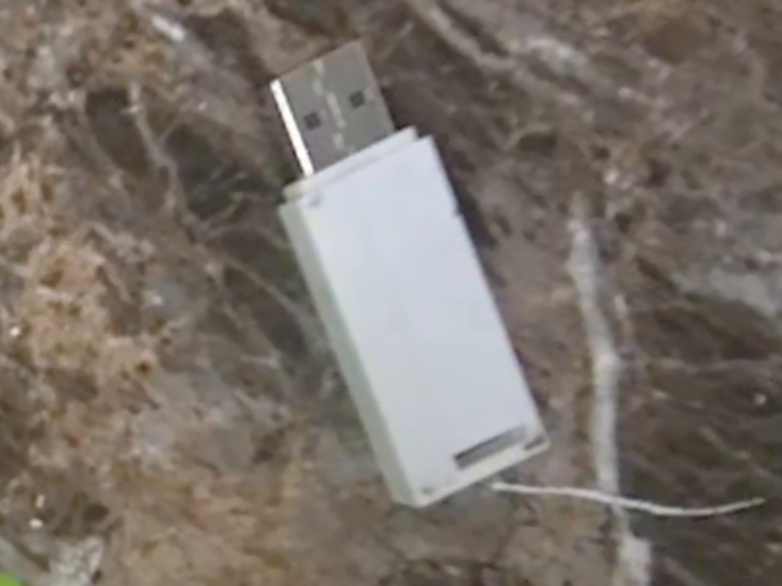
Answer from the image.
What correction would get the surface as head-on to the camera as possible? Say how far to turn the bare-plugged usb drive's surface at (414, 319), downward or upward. Turn it 3° down.
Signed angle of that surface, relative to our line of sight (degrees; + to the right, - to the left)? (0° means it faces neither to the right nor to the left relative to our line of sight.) 23
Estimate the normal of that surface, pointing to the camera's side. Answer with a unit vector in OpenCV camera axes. x=0.38, y=-0.07, z=-0.92
